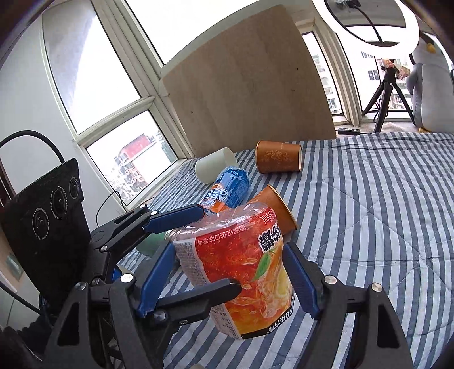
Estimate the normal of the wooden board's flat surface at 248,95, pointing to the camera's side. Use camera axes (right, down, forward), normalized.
x=-0.55, y=0.51, z=-0.66

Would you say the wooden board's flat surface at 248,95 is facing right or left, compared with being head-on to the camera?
left

